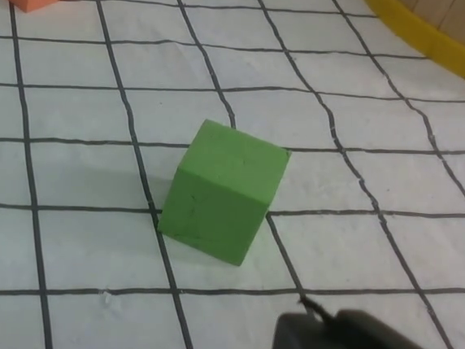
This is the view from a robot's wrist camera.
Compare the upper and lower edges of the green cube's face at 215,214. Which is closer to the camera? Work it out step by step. Normal (right, down, forward): (-0.27, 0.53, -0.80)
Result: Upper.
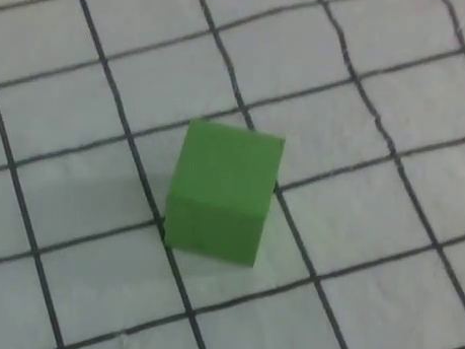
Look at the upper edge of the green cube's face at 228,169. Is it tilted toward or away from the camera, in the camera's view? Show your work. Normal (right, down, forward): (0.04, -0.50, -0.87)
Result: Away.
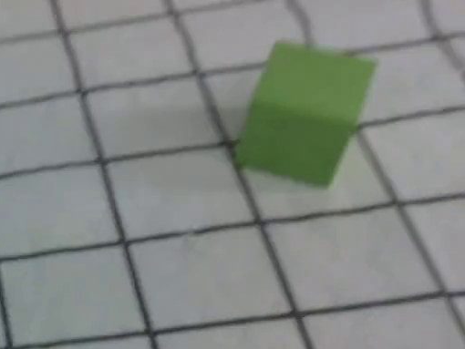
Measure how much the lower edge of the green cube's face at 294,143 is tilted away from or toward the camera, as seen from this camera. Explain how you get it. Normal (right, down, forward): (-0.23, 0.68, -0.70)
Result: Away by 42°.
